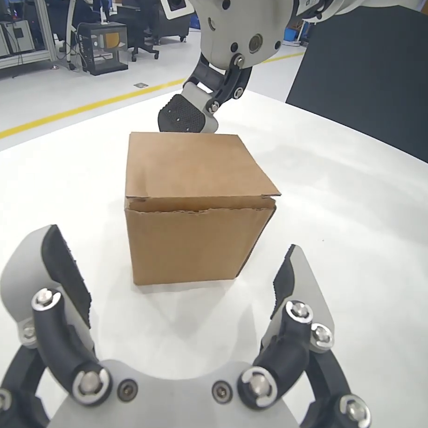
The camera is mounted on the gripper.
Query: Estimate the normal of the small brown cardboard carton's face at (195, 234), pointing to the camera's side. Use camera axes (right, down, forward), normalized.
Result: (0.23, 0.72, -0.66)
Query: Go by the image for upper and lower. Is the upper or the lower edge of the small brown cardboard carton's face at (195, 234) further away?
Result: lower
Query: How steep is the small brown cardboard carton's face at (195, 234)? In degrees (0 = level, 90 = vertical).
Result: 90 degrees
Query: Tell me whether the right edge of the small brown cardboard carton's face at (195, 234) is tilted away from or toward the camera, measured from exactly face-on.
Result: away
